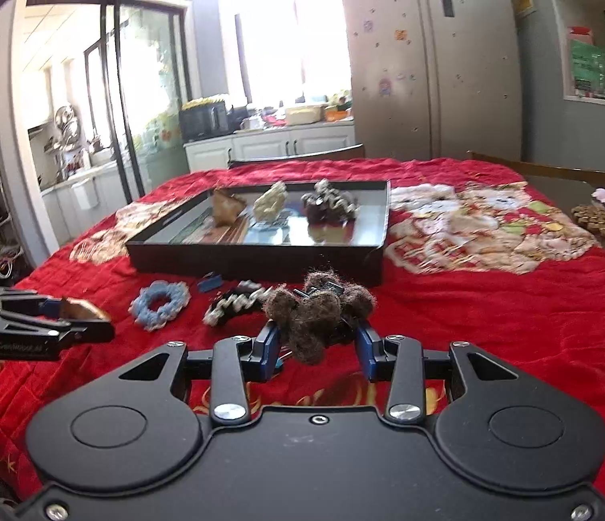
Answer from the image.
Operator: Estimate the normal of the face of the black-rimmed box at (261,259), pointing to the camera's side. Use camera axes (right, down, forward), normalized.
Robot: (-0.29, 0.49, -0.83)
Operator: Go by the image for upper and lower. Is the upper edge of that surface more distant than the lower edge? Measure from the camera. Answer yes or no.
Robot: no
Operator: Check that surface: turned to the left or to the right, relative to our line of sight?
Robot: to the left
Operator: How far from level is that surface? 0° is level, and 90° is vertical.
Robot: 88 deg
